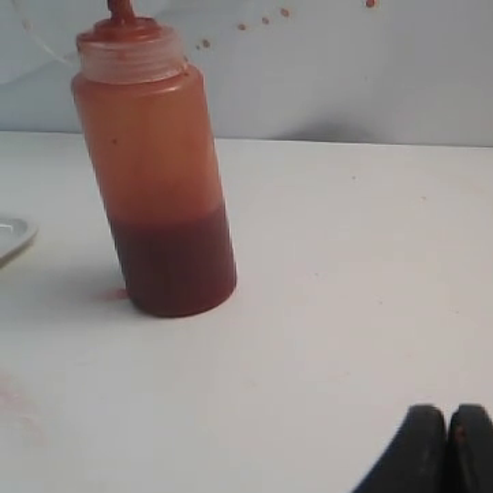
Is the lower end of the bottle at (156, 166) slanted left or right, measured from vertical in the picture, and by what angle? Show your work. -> Ends: lower (188, 315); upper (121, 0)
Result: 12° right
